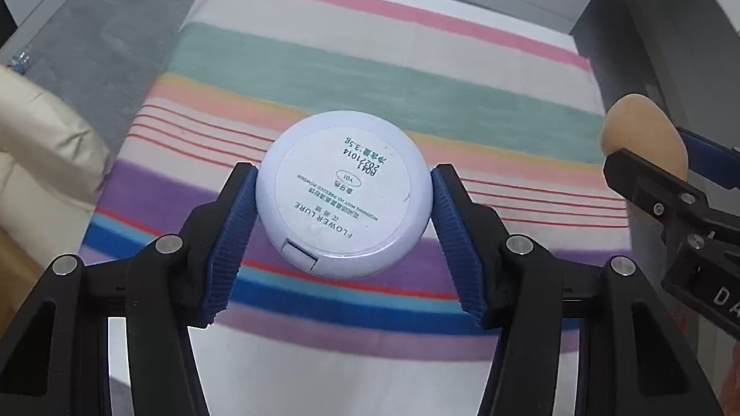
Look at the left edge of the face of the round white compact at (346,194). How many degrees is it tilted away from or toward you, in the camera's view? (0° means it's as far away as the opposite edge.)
3 deg toward me.
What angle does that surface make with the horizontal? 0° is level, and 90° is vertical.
8 deg.
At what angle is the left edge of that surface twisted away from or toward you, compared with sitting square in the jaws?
1 deg toward me.
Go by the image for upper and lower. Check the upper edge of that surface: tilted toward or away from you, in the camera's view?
Away from me.
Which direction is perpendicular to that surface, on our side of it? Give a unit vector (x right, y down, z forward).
[0.10, -0.23, -0.97]
